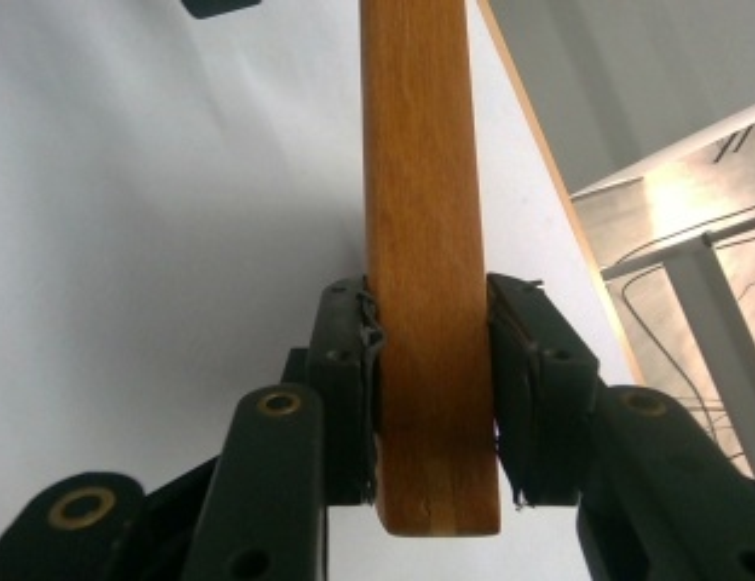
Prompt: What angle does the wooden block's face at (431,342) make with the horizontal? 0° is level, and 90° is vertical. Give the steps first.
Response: Normal (right, down, forward): x=0.01, y=-0.19, z=-0.98
Up: x=0.63, y=-0.29, z=-0.72
Result: 40 degrees

